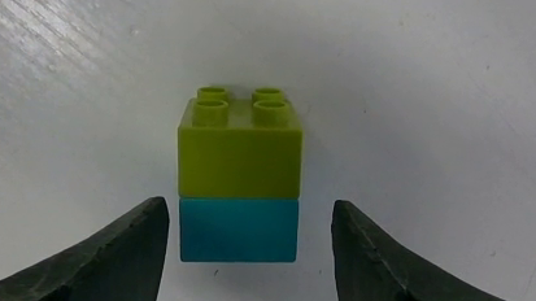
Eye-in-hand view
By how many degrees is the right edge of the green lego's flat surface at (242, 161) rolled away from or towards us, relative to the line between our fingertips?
away from us by 3 degrees
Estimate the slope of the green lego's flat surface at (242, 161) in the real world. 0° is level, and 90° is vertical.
3 degrees
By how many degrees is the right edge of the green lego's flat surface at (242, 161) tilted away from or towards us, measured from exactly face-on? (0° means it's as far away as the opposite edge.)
0 degrees
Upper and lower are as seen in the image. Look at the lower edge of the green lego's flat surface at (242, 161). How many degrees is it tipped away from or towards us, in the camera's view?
away from us by 18 degrees
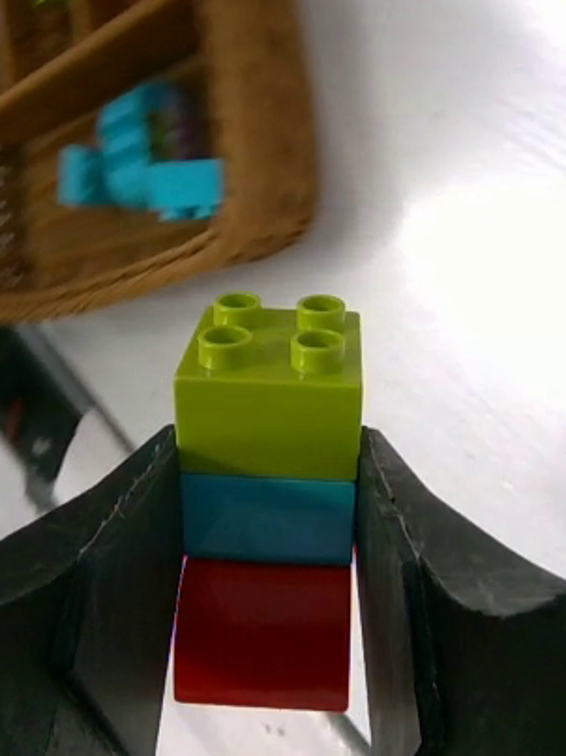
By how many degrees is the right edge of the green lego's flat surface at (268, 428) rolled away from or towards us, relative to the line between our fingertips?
towards us by 4 degrees
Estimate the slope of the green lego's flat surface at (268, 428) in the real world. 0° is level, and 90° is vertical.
38 degrees
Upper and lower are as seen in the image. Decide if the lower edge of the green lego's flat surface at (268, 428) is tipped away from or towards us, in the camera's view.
away from us
